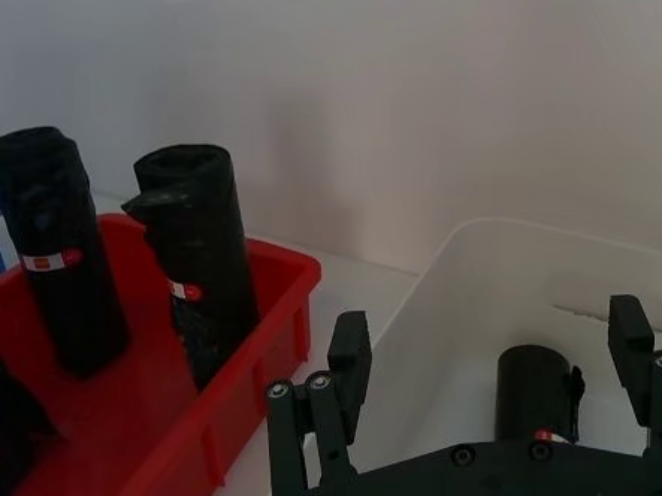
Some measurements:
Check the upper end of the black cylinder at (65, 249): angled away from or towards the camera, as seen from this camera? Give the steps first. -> Ends: upper (34, 128); lower (97, 372)
Axis, lower to upper (right, down, forward): (-0.03, -0.80, -0.60)
Result: towards
